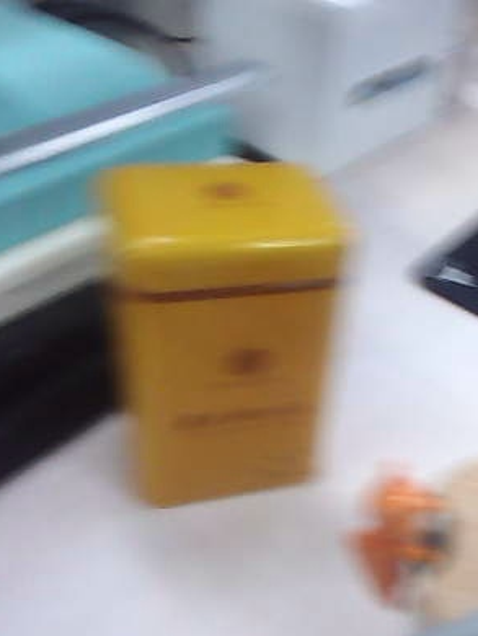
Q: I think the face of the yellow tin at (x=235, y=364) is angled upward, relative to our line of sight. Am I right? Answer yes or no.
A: No
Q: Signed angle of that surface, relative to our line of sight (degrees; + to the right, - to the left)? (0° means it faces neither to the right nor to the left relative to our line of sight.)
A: 16
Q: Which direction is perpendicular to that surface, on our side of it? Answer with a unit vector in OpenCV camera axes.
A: [0.20, 0.62, -0.76]
